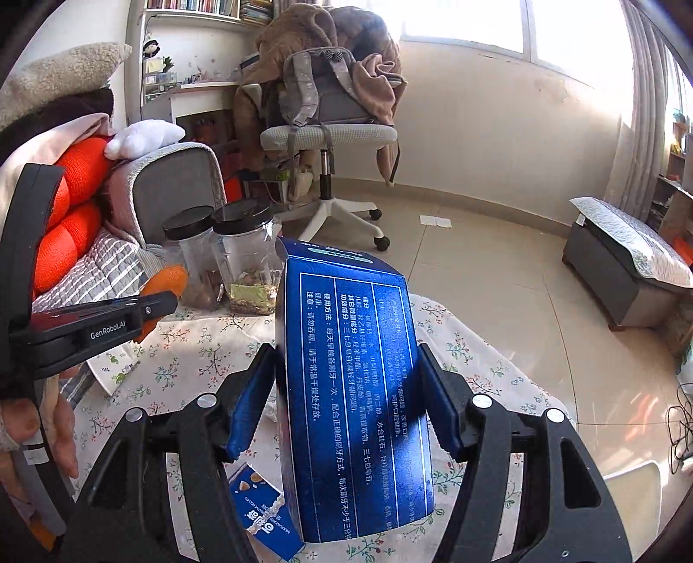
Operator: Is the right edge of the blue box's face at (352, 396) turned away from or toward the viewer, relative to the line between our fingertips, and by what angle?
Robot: 20° away.
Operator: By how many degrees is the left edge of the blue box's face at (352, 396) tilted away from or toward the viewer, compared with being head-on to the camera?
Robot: 21° toward.
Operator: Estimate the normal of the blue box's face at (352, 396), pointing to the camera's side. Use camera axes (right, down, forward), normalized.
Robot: [0.34, -0.47, -0.81]
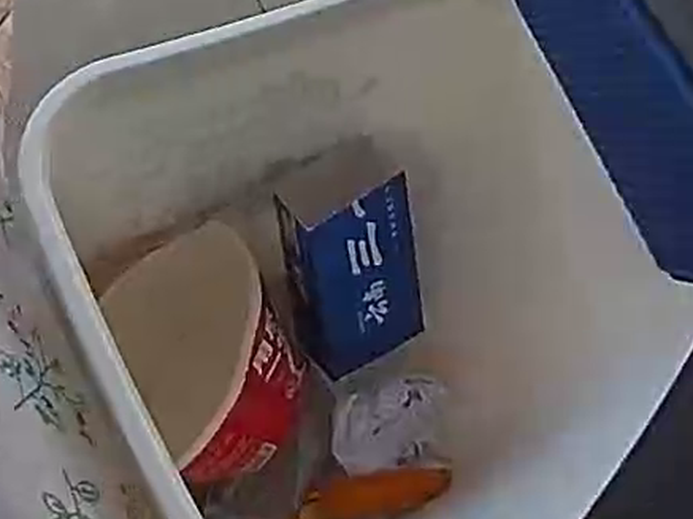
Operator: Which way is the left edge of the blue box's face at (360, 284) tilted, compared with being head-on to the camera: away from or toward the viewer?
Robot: Toward.
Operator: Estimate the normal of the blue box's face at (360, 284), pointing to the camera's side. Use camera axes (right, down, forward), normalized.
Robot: [0.58, 0.40, -0.71]
